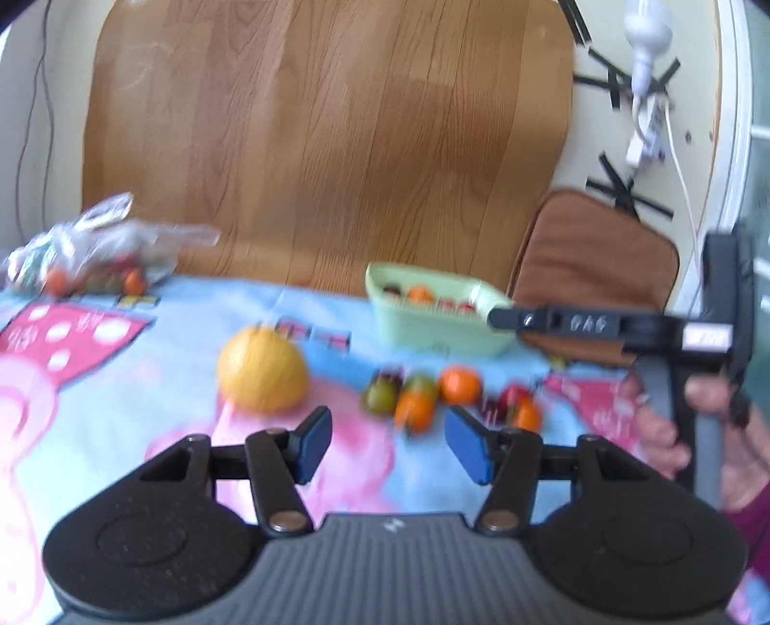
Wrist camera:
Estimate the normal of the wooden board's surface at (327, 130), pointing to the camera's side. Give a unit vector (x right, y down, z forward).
x=0.03, y=0.44, z=-0.90

